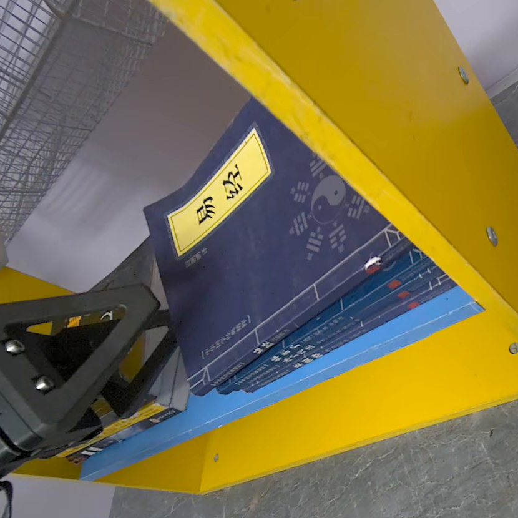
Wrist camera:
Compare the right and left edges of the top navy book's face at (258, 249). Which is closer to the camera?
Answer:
right
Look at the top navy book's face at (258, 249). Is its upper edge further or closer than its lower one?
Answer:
further
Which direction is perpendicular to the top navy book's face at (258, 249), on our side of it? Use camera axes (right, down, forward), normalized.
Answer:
[-0.76, -0.17, -0.63]
